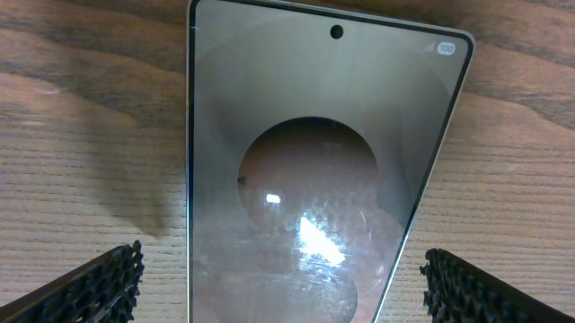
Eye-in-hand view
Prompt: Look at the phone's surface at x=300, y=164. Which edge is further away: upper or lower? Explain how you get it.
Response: Normal (right, down, forward): [0.08, 0.41, -0.91]
Result: lower

